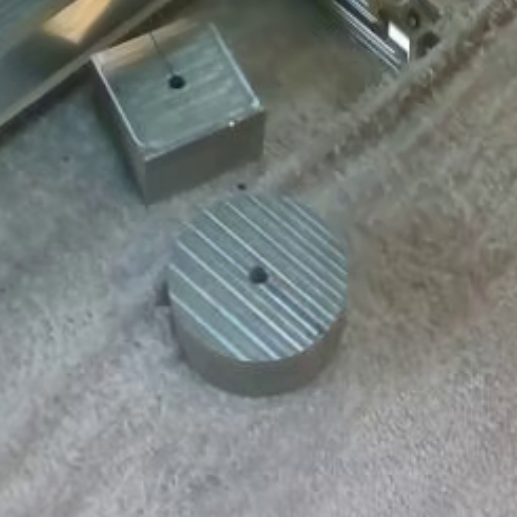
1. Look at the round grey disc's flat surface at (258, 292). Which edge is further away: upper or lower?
upper
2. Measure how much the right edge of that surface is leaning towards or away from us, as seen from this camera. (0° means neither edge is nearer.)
away by 1 degree
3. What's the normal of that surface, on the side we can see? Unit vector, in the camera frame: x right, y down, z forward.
x=0.01, y=-0.39, z=-0.92
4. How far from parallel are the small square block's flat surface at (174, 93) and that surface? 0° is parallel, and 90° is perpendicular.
0 degrees
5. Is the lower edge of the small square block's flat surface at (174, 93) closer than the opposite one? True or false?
true
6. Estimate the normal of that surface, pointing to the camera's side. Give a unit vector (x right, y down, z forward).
x=0.01, y=-0.39, z=-0.92
